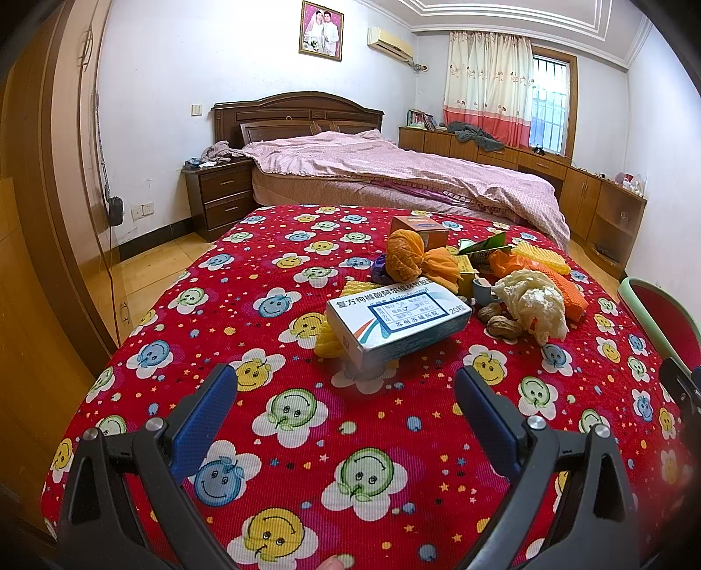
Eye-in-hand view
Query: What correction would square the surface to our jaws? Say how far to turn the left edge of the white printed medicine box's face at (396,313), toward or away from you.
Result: turn it away from me by 3 degrees
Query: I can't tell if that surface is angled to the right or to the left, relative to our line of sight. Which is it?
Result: right
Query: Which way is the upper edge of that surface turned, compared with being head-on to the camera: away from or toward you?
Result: away
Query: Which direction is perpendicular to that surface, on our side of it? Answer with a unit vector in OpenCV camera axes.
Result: (0.07, -0.82, -0.57)
